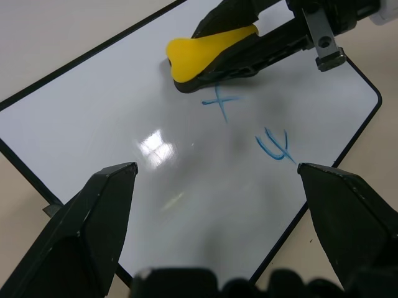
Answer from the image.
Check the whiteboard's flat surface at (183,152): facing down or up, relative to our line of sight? Up
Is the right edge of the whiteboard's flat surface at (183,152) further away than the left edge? Yes
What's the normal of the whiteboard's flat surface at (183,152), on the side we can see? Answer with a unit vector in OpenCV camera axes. [0.27, -0.26, -0.93]
